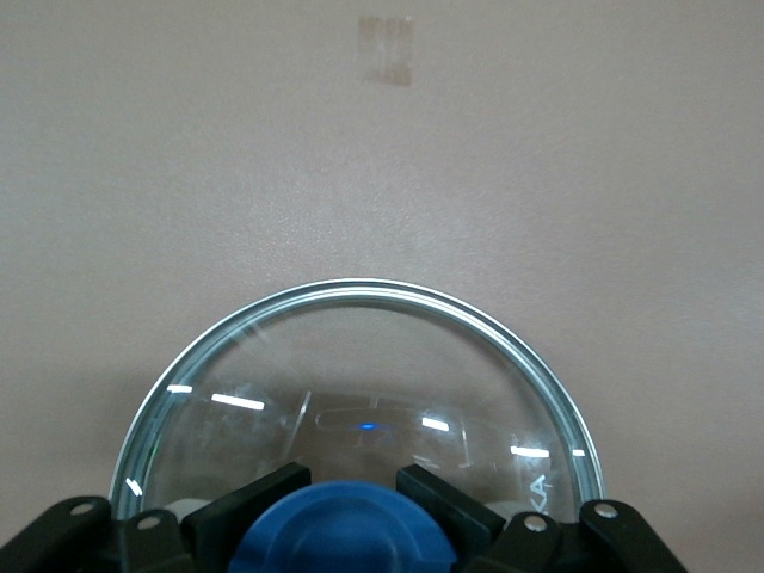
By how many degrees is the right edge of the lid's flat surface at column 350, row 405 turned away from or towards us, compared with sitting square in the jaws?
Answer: 3° away
